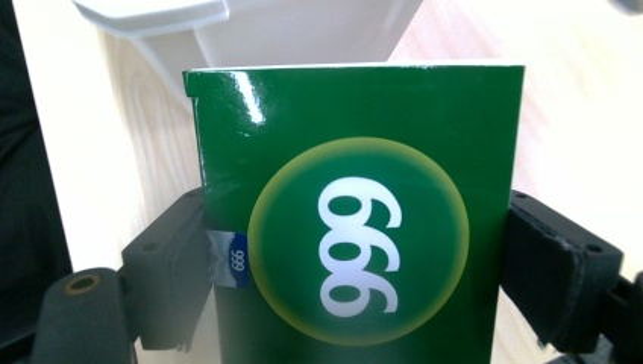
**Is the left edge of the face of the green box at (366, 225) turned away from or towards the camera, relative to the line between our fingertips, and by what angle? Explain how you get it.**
Normal (right, down, forward): x=-0.04, y=0.21, z=-0.98
Line between the fingertips: x=1.00, y=0.01, z=0.01
Result: away by 2 degrees

